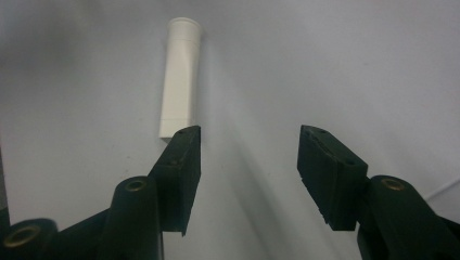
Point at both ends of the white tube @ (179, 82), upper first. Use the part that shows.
(185, 17) and (174, 142)
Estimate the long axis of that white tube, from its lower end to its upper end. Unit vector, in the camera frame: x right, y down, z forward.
(0.00, -0.94, 0.35)
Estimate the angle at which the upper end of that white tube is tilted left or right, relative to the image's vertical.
Right by 5°.
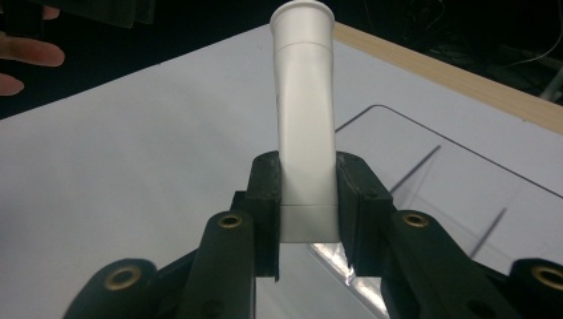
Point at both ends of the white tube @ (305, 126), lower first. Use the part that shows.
(310, 241) and (299, 1)
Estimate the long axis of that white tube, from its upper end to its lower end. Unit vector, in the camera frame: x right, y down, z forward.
(0.03, 0.99, -0.15)
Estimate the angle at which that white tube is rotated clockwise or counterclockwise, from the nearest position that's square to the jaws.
Counterclockwise by 2°.
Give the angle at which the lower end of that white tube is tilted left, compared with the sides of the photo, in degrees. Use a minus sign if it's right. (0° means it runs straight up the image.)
-2
